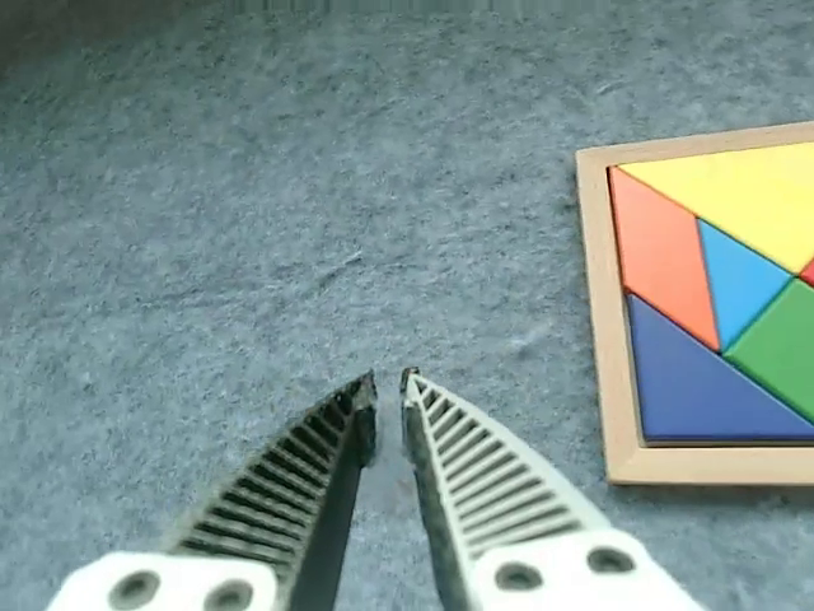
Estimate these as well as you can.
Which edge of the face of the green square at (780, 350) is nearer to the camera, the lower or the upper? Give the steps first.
Normal (right, down, forward): x=-0.24, y=-0.38, z=-0.89
Result: Lower.
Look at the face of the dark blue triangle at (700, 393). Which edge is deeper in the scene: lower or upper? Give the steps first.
Normal (right, down, forward): x=-0.28, y=-0.37, z=-0.89
Result: Upper.
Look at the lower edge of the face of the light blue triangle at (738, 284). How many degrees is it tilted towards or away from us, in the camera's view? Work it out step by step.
Normal (right, down, forward): x=-0.25, y=-0.38, z=-0.89
Result: 25° towards.
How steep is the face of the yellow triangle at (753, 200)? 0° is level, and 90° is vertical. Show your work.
Normal (right, down, forward): x=-0.25, y=-0.39, z=-0.89
Up: x=-0.25, y=-0.39, z=-0.89
Result: 0°.
